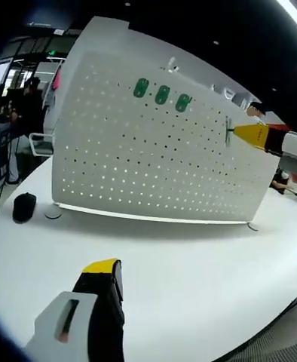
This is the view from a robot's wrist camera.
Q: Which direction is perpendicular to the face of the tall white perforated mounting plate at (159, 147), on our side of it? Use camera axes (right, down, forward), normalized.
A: x=0.16, y=0.38, z=-0.91
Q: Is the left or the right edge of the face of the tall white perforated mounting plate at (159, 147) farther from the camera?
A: Right.
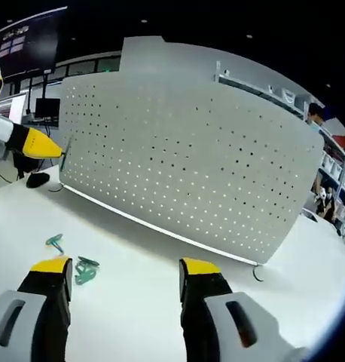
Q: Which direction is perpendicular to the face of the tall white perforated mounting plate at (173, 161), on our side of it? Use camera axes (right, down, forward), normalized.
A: x=-0.23, y=0.32, z=-0.92
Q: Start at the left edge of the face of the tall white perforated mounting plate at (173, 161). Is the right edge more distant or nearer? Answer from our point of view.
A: Nearer.
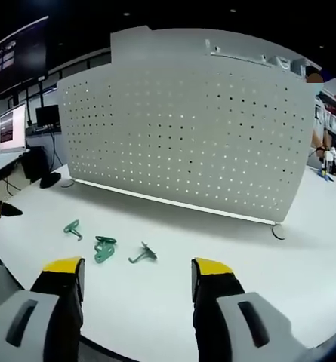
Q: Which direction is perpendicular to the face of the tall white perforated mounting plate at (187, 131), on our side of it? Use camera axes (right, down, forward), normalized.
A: x=-0.28, y=0.43, z=-0.86
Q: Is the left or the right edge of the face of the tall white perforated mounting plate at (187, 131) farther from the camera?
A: Left.
